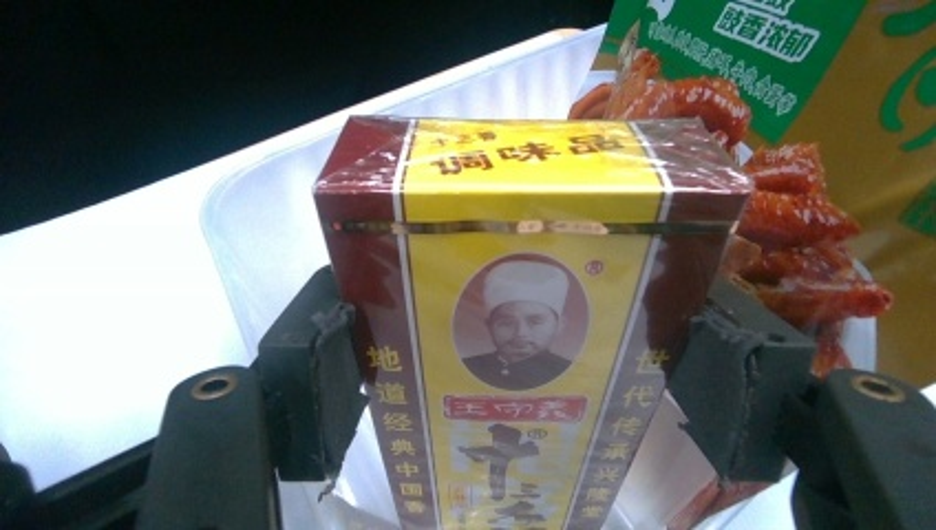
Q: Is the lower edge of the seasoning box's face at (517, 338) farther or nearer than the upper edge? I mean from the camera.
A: farther
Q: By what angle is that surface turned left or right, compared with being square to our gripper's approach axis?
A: left by 1 degree
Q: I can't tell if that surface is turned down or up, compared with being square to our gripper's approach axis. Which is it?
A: down
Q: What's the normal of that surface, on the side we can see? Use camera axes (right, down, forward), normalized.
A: x=-0.02, y=0.61, z=-0.79
